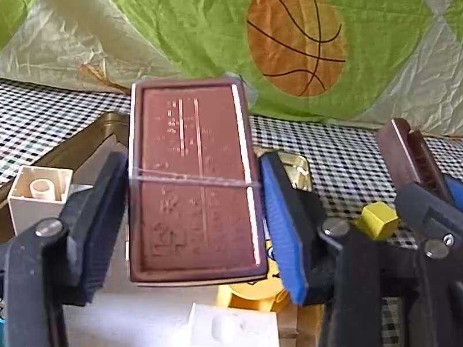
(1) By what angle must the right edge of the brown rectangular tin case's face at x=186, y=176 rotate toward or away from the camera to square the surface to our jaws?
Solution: turn it 1 degree toward the camera
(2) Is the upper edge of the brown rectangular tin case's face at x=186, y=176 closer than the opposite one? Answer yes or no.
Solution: no
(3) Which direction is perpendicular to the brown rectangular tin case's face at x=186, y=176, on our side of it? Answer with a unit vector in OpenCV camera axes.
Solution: [0.13, -0.35, -0.93]
